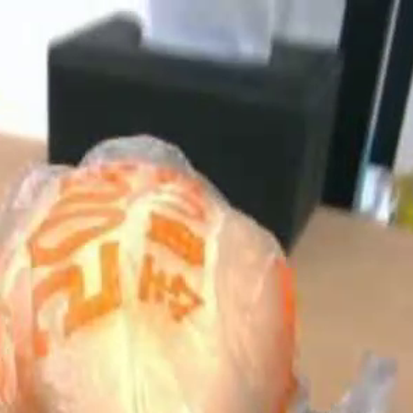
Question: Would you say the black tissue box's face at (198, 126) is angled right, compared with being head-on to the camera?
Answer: no

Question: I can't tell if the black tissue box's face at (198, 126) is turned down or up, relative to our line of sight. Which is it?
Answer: down

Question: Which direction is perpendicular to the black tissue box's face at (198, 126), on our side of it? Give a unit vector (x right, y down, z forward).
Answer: [-0.31, 0.28, -0.91]

